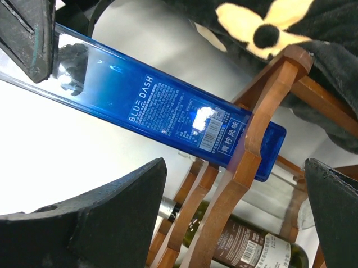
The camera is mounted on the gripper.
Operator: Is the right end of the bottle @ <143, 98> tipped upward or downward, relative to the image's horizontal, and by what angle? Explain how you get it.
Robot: Ends: right <238, 142>; left <7, 34>
Result: 25° downward
